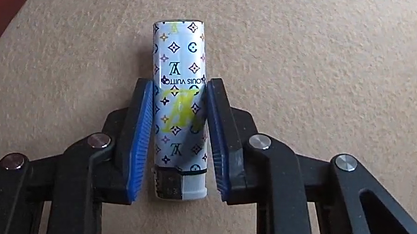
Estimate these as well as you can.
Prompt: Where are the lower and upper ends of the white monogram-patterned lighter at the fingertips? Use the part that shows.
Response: x=180, y=200 and x=178, y=20

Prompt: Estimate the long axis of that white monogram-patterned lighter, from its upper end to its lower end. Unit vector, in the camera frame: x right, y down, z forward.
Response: (0.02, 0.99, 0.11)

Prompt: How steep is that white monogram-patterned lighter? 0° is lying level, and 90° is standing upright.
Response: 7°.

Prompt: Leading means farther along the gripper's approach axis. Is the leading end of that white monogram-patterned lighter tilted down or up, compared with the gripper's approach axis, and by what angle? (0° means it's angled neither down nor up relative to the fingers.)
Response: 61° up.

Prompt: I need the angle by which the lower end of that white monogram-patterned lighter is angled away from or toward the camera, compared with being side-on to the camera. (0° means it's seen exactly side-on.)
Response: 5° away.

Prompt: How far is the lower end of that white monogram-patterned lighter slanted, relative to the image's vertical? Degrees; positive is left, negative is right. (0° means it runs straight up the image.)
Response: -1

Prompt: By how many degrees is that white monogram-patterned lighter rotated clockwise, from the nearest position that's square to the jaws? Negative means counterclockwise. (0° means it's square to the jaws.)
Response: -1

